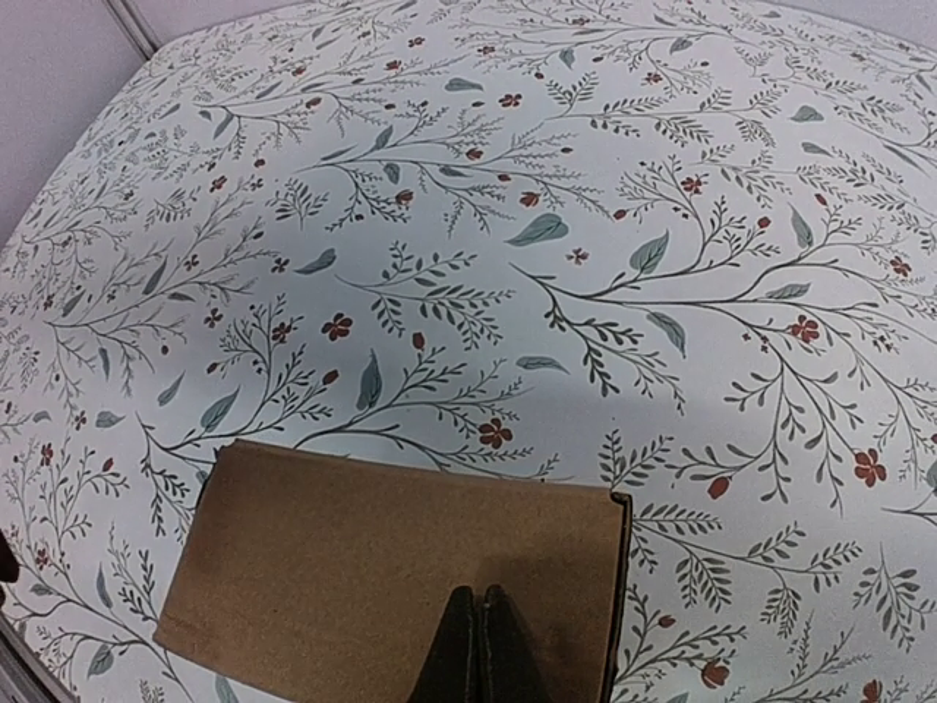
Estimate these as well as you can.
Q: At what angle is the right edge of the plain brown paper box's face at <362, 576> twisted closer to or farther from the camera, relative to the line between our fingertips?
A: 7° closer
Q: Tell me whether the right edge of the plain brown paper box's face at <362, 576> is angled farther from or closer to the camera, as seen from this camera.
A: Closer
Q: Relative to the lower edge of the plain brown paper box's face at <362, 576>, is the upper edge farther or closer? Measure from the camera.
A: Farther
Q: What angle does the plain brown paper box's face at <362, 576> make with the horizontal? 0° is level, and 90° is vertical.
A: 8°
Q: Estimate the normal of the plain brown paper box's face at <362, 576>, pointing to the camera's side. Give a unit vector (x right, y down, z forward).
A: (-0.14, -0.55, -0.83)
